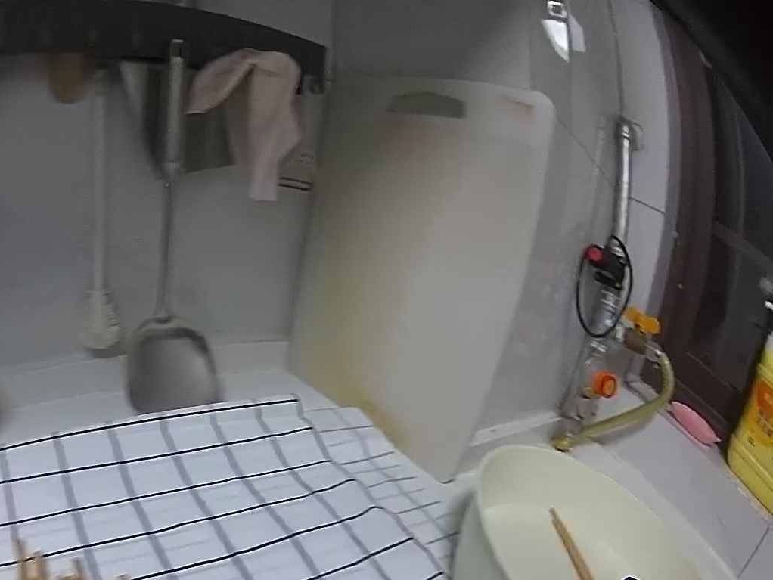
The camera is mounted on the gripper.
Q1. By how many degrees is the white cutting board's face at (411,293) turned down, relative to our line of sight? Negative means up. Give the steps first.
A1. Normal (right, down, forward): (-0.60, -0.07, -0.79)
Result: -5

